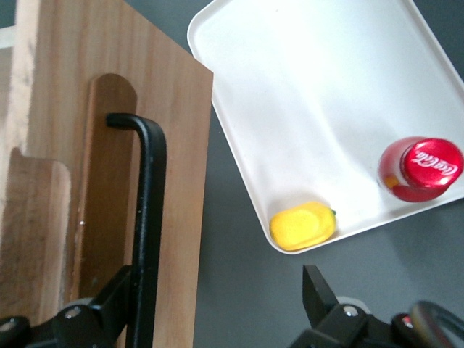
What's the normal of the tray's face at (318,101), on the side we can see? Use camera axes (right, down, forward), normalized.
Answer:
(-0.43, -0.03, -0.90)
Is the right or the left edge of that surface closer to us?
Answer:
Right
